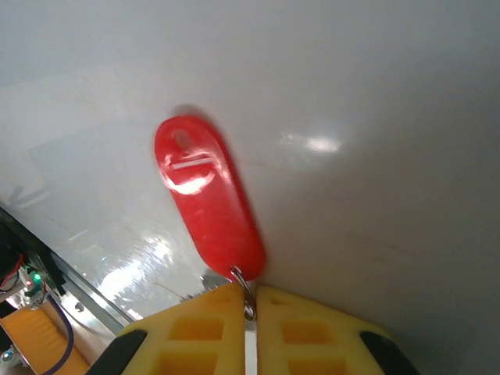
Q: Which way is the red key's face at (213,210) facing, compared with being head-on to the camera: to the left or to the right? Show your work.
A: Normal (right, down, forward): [-0.35, 0.47, -0.81]
Result: left
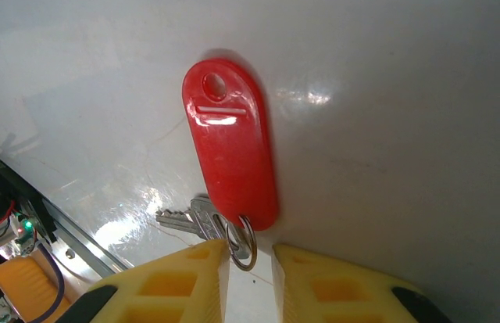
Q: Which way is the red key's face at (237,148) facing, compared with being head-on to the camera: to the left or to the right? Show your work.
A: Normal (right, down, forward): [-0.45, 0.52, -0.73]
Result: left
